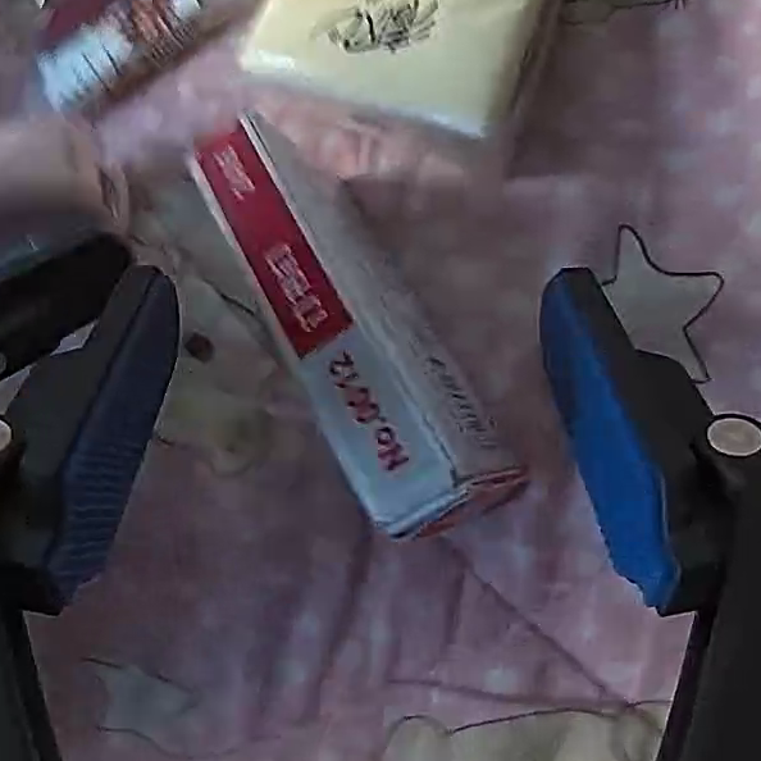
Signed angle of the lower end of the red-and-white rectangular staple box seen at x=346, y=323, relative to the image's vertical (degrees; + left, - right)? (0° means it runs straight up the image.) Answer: -31
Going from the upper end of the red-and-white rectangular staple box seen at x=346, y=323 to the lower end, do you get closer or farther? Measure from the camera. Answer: closer
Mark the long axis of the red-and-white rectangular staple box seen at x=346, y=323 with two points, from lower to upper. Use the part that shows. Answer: x=468, y=520 and x=230, y=121
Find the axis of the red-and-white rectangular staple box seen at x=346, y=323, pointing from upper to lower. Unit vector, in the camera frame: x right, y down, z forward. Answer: (0.51, 0.86, -0.11)
